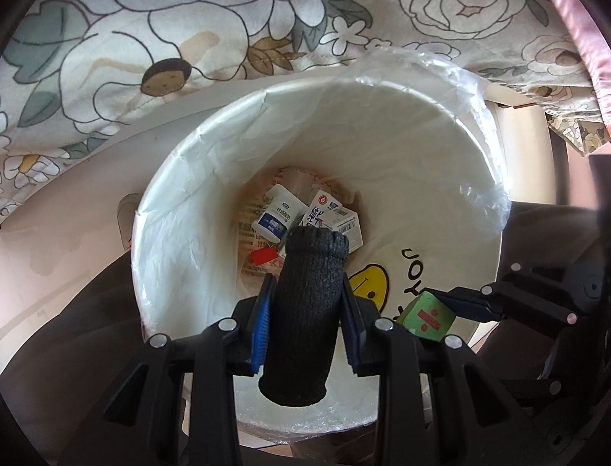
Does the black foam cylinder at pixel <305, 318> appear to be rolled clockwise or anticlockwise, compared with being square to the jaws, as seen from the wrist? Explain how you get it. Ends: upper <321, 227>; lower <288, 406>
Axis, lower to upper (right, down, forward): (0.18, -0.94, 0.28)
Fingers: (0.00, -0.30, 0.95)
Result: Clockwise
